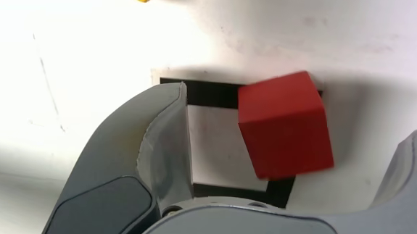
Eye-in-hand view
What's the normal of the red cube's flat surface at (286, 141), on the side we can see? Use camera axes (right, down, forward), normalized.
x=-0.08, y=0.52, z=-0.85
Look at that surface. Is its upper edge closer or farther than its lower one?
closer
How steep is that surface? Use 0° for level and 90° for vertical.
2°
